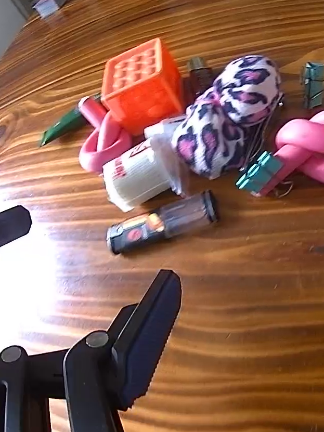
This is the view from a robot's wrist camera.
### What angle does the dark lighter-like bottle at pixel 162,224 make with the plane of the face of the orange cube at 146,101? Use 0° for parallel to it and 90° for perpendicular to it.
0°.

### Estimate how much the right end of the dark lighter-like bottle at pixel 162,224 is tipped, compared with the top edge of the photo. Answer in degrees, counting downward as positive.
-18

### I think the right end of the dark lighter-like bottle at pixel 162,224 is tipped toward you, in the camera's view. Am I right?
Yes.

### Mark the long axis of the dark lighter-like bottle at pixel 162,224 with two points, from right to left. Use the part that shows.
218,206 and 106,243

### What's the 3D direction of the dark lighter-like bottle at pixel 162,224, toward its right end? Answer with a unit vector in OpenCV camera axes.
x=0.91, y=-0.30, z=-0.30

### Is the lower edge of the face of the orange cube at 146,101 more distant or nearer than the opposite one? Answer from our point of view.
More distant.

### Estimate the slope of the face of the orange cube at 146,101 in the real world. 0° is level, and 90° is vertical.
85°.

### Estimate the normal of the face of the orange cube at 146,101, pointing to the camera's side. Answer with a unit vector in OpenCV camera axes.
x=0.09, y=0.84, z=-0.53

